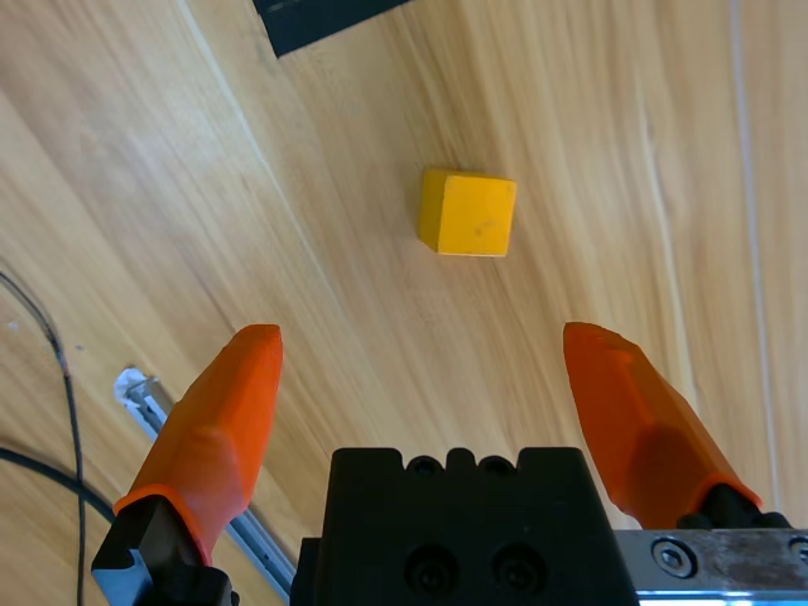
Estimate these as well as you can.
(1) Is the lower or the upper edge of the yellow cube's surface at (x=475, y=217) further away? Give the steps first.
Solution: Normal (right, down, forward): x=0.24, y=0.33, z=-0.91
Result: Lower
